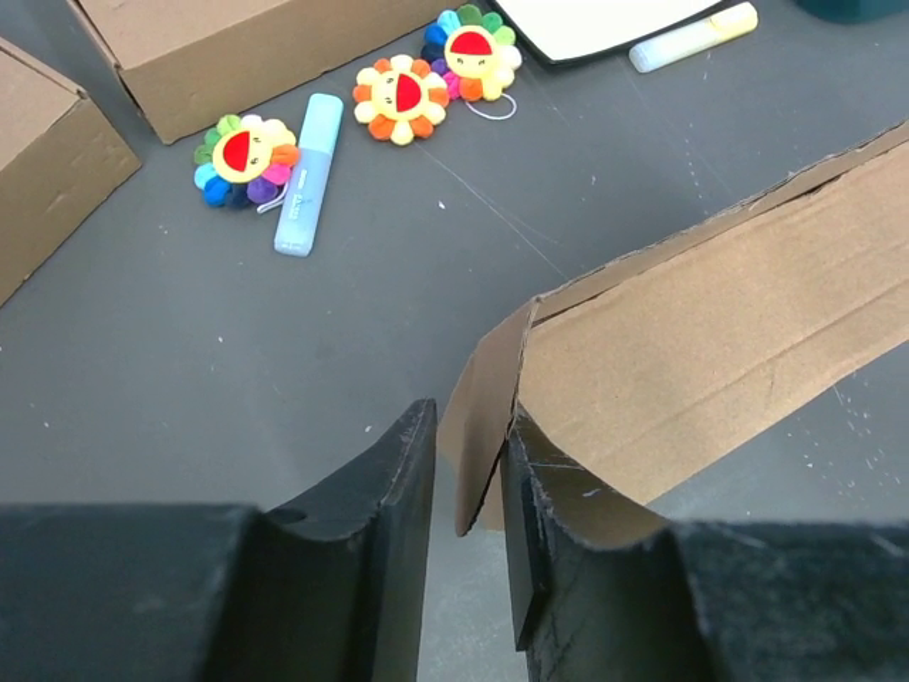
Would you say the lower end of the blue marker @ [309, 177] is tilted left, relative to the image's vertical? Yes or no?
yes
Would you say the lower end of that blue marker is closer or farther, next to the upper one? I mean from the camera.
closer
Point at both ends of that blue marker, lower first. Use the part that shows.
[290, 255] and [329, 95]
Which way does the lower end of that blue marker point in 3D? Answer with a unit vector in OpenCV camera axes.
[-0.14, 0.95, -0.27]
